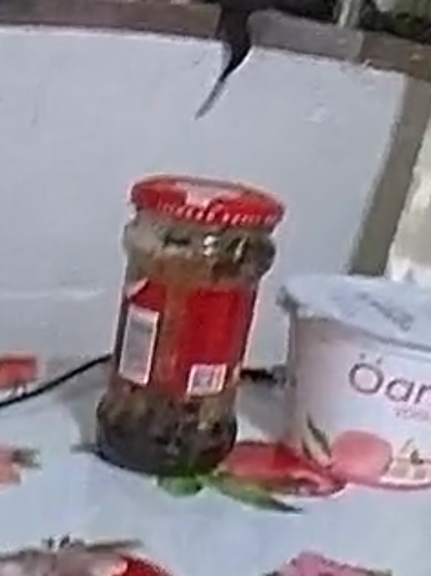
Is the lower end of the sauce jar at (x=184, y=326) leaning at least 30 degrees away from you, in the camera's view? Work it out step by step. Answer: Ends: lower (x=160, y=476); upper (x=210, y=179)
Axis, upper to lower (right, down, forward): x=-0.15, y=0.95, z=0.26
Result: no
